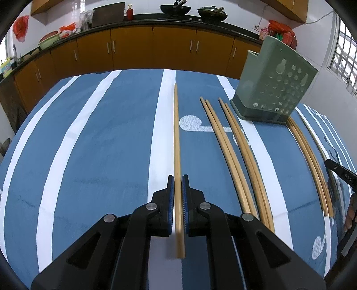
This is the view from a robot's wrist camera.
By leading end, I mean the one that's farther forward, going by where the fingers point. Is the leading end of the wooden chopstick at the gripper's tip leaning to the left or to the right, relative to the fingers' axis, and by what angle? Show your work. Ends: upper <175, 83>; lower <180, 258>
Axis, lower to upper (right, down, forward): x=-0.03, y=-0.78, z=0.63
Fingers: x=-0.01, y=-0.26, z=0.96
Result: to the left by 2 degrees
